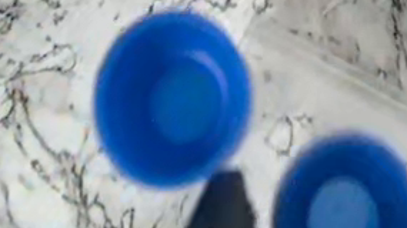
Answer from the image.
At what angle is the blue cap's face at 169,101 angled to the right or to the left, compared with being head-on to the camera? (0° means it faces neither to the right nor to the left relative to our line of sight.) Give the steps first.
Normal (right, down, forward): x=-0.02, y=-0.02, z=-1.00
Result: left by 3°

